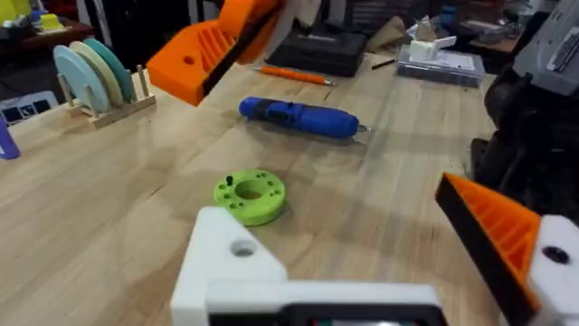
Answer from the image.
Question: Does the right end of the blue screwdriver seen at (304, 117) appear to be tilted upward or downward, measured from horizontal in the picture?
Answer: down

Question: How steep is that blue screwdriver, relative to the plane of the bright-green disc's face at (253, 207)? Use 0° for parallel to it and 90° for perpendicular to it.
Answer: 2 deg

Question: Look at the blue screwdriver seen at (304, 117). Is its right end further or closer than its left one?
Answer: closer

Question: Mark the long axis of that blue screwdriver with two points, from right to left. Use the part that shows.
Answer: (369, 131) and (240, 104)

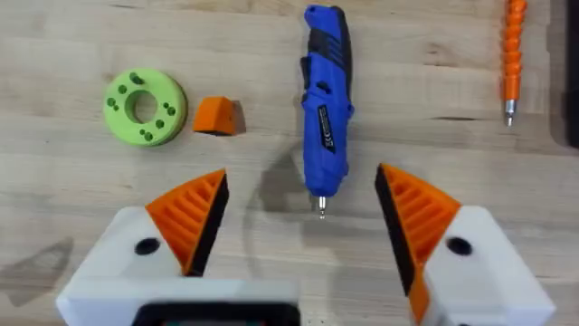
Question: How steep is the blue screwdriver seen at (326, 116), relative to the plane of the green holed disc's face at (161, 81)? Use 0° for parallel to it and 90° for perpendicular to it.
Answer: 3 deg

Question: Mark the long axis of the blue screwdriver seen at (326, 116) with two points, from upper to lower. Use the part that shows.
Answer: (329, 5) and (323, 218)

